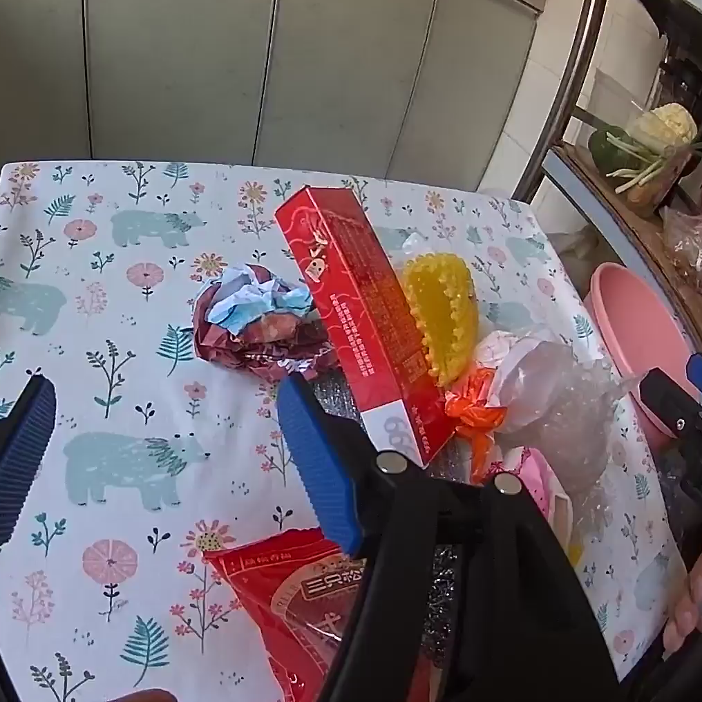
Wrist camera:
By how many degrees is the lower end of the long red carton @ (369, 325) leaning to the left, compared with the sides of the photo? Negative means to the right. -23
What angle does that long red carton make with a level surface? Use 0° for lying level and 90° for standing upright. 22°
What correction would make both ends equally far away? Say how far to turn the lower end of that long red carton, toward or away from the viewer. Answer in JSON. {"turn": "away", "degrees": 2}
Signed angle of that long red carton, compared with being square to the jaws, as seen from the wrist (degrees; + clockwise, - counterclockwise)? -23
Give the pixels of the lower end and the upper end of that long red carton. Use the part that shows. (421, 468) and (304, 187)
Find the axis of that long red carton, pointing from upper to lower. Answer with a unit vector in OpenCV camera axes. [0.39, 0.92, 0.00]
